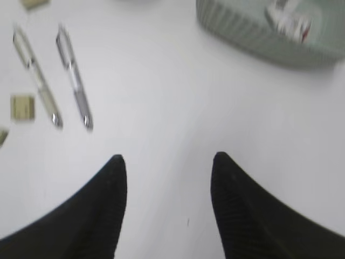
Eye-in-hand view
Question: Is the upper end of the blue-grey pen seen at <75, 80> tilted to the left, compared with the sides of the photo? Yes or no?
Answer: Yes

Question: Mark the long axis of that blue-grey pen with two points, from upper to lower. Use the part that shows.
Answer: <58, 25> and <90, 130>

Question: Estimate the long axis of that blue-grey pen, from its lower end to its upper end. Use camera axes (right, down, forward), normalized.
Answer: x=-0.31, y=-0.95, z=0.03

